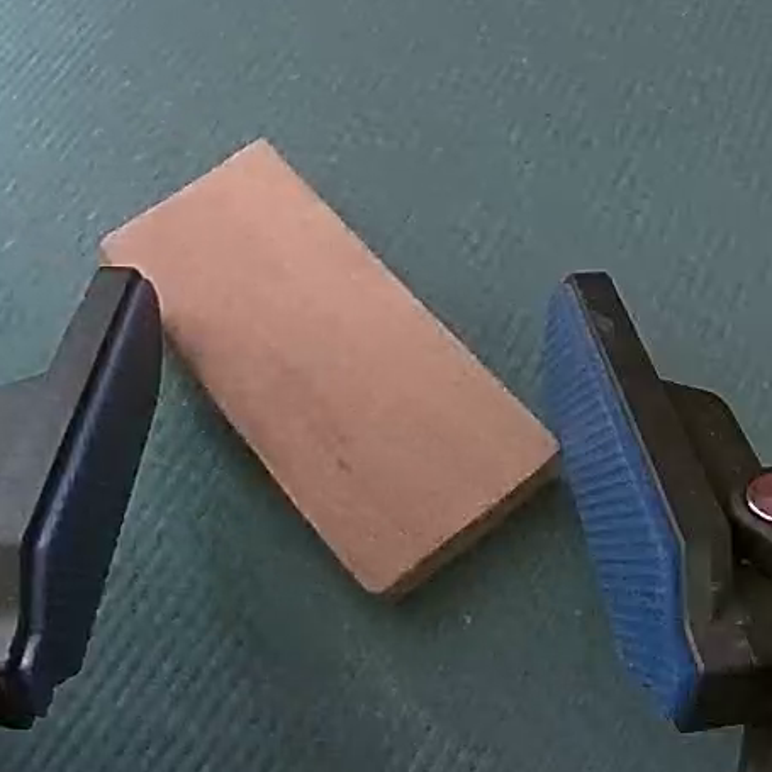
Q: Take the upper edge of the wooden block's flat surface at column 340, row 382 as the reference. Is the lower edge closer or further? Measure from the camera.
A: closer
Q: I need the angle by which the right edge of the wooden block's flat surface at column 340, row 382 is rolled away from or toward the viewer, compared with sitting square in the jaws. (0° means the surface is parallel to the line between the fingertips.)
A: 8° toward
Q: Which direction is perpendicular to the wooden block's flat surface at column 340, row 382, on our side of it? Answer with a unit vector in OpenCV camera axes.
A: [-0.10, -0.31, -0.94]
